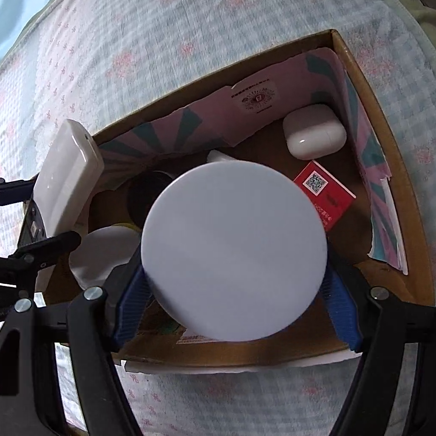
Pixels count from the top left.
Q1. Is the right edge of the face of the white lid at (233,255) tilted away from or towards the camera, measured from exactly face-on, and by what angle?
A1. towards by 6 degrees

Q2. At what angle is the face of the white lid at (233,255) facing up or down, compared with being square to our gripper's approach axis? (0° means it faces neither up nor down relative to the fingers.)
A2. up by 19 degrees

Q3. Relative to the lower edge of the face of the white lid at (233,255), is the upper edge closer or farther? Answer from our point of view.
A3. closer

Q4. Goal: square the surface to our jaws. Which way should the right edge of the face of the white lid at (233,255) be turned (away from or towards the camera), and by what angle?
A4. turn it away from the camera by 6 degrees

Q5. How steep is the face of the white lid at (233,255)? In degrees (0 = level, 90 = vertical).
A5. 13 degrees

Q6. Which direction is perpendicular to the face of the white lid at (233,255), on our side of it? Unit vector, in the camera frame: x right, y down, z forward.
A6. (-0.16, 0.09, -0.98)

